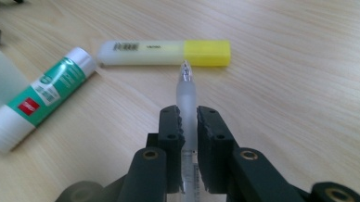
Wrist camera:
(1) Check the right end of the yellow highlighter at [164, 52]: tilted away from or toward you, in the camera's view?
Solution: Toward.
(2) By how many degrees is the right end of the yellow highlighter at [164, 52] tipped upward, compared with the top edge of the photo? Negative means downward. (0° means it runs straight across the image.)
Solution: 0
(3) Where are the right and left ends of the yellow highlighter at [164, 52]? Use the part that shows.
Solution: [230, 53] and [97, 52]
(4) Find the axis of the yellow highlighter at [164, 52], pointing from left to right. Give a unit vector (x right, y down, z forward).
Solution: [1.00, 0.04, -0.08]
